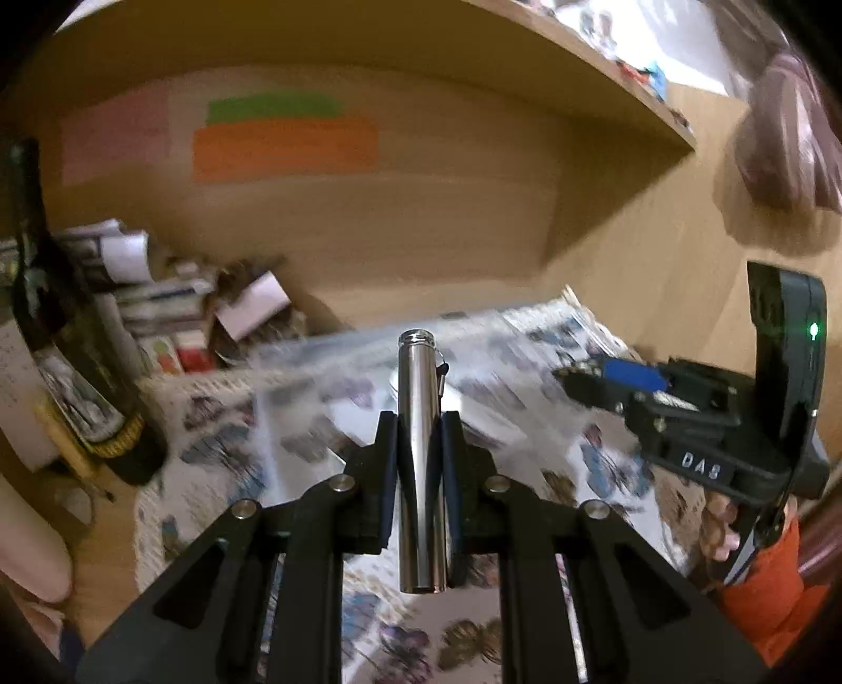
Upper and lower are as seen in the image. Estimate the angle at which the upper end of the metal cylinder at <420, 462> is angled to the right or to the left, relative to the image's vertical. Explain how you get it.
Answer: Ends: upper <415, 329>; lower <425, 593>
Result: 2 deg left
